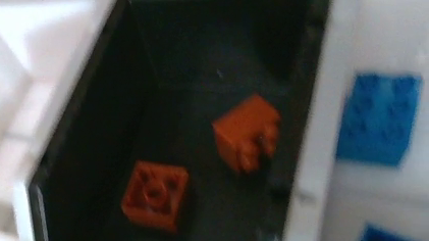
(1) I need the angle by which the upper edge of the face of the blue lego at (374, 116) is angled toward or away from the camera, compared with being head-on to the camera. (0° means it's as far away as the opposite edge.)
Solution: Away by 36°.
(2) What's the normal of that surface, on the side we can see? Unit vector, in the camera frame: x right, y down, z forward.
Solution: x=-0.08, y=-0.58, z=-0.81
